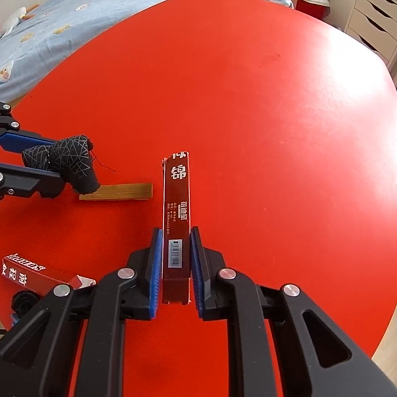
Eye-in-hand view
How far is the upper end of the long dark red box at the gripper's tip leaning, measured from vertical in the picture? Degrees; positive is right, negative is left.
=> 0
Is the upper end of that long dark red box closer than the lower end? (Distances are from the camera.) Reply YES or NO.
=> NO
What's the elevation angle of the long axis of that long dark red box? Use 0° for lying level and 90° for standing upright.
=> 1 deg.
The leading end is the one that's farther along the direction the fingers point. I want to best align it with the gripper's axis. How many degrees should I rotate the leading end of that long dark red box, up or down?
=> Turn it 50 deg down.
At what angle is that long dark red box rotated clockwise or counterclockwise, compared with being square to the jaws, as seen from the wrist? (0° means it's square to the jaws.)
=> 0 deg.
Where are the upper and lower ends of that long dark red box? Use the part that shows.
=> 176,151 and 176,305
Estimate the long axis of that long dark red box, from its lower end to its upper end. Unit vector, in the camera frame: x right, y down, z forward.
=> [-0.04, -0.94, 0.35]
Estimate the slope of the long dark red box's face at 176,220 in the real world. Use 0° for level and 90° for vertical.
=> 13 deg.
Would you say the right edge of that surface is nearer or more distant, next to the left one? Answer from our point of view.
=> Nearer.
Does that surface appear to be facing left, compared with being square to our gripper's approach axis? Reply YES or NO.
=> YES
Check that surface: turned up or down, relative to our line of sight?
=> Up.
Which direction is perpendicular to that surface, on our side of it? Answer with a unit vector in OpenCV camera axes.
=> [-0.22, -0.33, -0.92]
